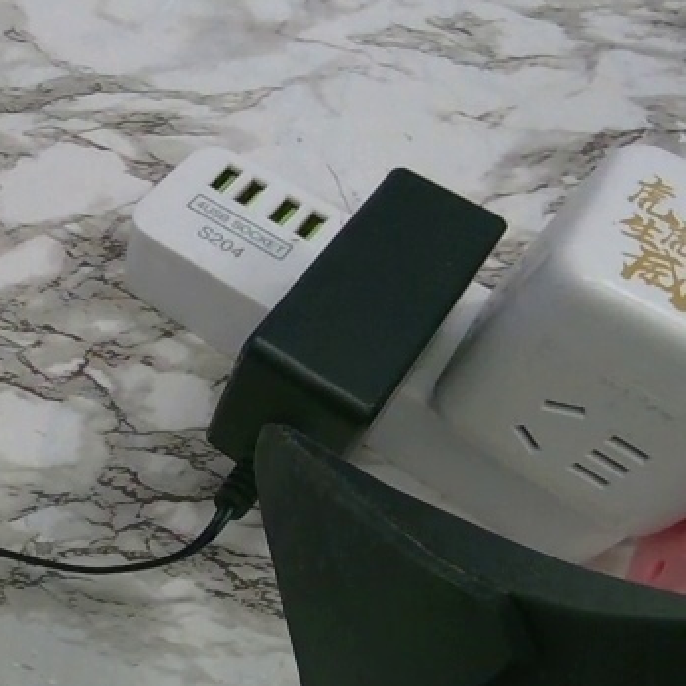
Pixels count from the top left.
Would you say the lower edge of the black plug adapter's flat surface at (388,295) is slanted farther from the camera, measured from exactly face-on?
nope
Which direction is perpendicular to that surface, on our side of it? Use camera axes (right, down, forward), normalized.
[0.27, -0.55, -0.79]
